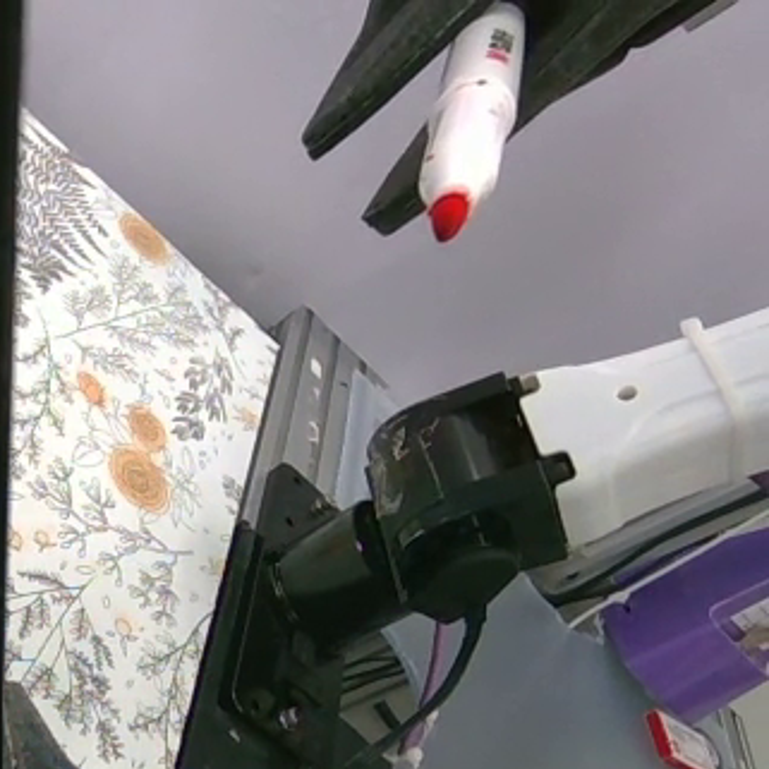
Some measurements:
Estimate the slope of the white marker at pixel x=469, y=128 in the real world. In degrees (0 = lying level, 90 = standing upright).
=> 6°
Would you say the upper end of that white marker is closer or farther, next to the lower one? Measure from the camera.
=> Farther
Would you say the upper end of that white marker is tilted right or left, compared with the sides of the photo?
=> Right
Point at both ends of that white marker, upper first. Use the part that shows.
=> x=497, y=4 and x=444, y=241
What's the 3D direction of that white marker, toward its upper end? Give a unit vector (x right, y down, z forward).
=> [0.11, -0.55, 0.83]
